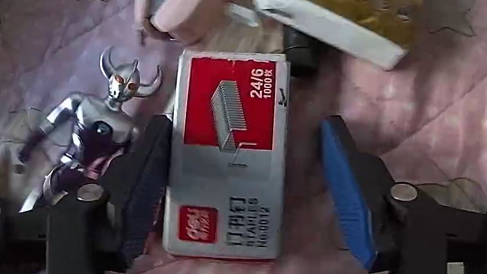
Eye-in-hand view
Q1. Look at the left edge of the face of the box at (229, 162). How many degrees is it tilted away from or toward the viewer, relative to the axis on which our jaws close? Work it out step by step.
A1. Normal (right, down, forward): (-0.05, 0.00, -1.00)
Line between the fingertips: (1.00, 0.00, 0.00)
Result: Away by 2°

